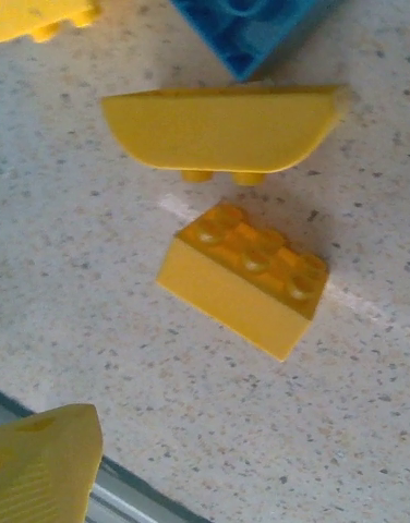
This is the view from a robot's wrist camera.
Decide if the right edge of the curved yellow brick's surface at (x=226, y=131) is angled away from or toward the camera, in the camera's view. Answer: toward
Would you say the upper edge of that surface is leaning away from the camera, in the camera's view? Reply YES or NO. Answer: NO
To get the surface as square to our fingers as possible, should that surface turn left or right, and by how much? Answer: turn it 18 degrees right
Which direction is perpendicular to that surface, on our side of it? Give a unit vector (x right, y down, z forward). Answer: x=-0.41, y=0.40, z=-0.82
